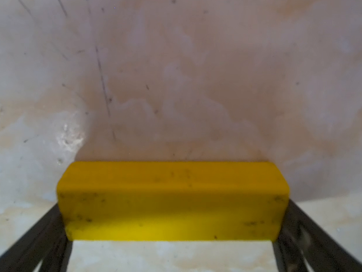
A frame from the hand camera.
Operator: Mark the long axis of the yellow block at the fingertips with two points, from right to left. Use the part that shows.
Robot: <292, 201> and <53, 204>
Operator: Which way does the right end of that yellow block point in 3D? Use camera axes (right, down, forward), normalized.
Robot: (1.00, -0.02, 0.08)
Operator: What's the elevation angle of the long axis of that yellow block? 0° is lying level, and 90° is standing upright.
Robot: 0 degrees
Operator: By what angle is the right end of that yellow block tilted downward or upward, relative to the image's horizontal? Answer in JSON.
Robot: {"direction": "up", "degrees": 1}
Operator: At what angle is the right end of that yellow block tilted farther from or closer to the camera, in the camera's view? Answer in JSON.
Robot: {"direction": "farther", "degrees": 2}
